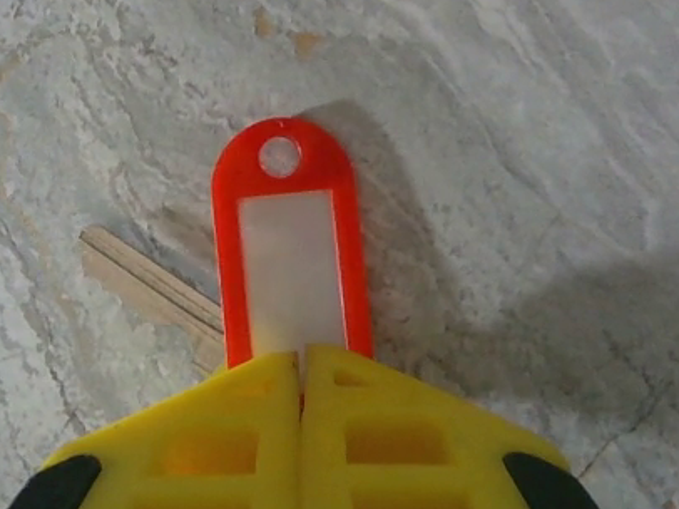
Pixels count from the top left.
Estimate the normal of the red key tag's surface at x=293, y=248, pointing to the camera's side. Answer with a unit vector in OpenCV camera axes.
[-0.06, 0.16, -0.99]

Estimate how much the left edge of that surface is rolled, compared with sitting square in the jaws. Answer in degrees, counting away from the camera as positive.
7

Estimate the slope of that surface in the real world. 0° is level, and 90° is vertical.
7°

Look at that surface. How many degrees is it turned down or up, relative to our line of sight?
9° down

